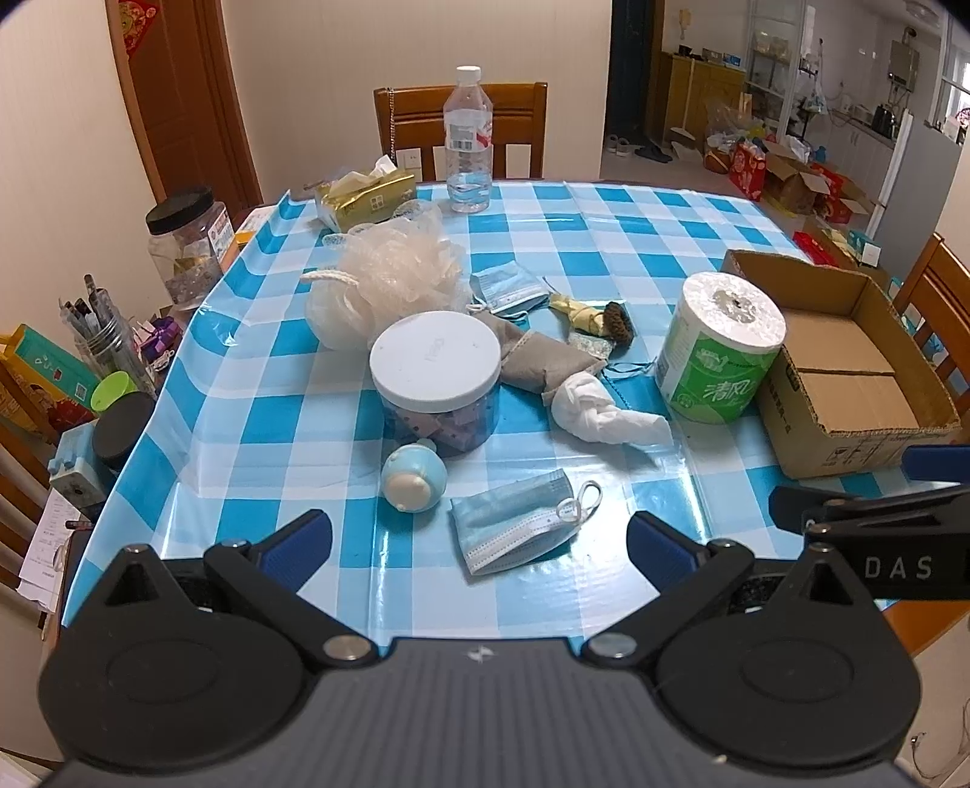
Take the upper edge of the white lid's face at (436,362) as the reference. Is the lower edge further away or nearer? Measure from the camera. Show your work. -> Normal (right, down, forward): x=0.00, y=-0.66, z=-0.76
Result: nearer
